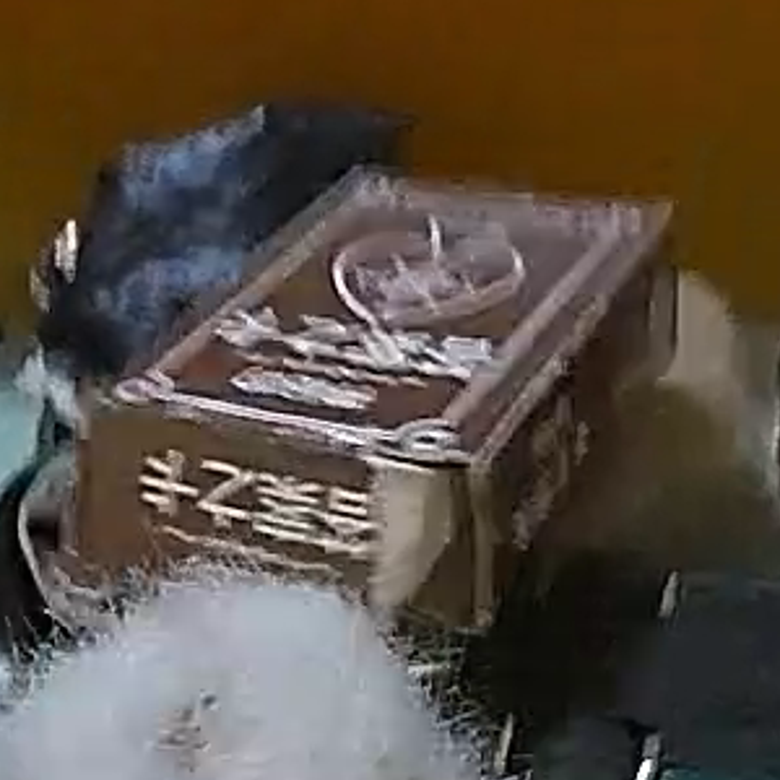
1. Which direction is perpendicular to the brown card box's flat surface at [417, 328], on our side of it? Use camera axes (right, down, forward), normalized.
(-0.07, -0.81, -0.58)
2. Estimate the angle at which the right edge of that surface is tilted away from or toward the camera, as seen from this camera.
6° toward the camera.
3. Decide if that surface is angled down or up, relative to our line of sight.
Up.
